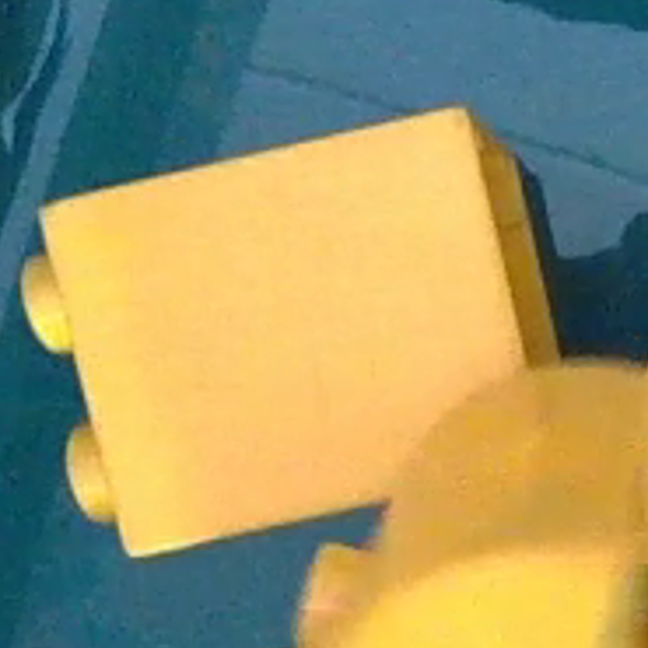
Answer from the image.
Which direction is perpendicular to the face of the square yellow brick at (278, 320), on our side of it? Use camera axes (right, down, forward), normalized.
x=-0.25, y=-0.03, z=-0.97
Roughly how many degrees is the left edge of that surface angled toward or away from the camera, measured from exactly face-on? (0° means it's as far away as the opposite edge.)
16° away
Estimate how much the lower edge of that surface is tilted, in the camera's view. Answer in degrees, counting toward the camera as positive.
2
